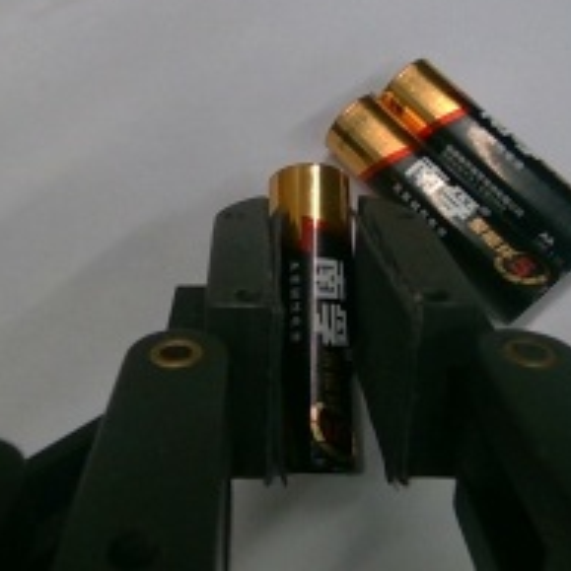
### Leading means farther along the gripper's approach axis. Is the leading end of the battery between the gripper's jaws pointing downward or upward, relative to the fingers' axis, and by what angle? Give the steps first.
Ends: upper (308,163); lower (322,471)
Axis, lower to upper (right, down, forward): [-0.02, -0.96, 0.28]
Fingers: [-0.05, -0.42, 0.91]
Result: 49° up

